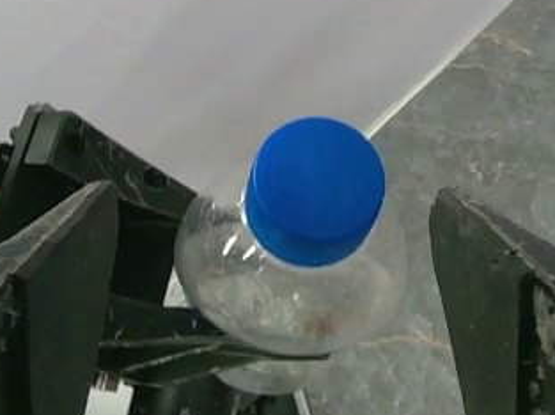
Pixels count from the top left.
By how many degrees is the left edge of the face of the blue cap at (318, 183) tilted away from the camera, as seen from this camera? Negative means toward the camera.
-4
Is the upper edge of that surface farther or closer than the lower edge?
farther
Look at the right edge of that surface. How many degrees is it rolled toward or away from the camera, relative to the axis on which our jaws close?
away by 1°
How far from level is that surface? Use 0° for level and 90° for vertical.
49°
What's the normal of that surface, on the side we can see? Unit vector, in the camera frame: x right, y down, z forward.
(0.01, -0.28, -0.96)
